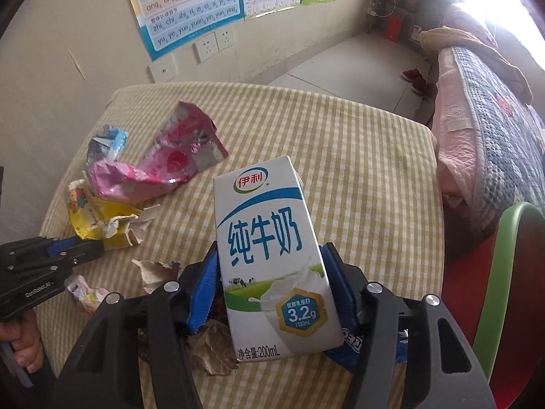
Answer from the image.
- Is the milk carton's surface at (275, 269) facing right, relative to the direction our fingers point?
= No
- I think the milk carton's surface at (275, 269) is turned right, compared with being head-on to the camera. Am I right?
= No
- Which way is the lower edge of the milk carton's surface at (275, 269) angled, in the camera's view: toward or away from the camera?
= Toward the camera
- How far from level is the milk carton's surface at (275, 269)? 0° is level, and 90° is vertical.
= 9 degrees
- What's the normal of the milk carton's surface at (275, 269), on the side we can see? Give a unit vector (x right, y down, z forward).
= [-0.18, -0.45, -0.88]
